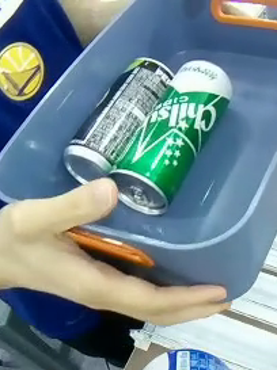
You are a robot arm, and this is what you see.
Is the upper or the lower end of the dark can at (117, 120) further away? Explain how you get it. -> Ends: lower (77, 180); upper (158, 61)
Axis, upper to lower (right, down, forward): [-0.46, 0.79, -0.40]
Result: upper
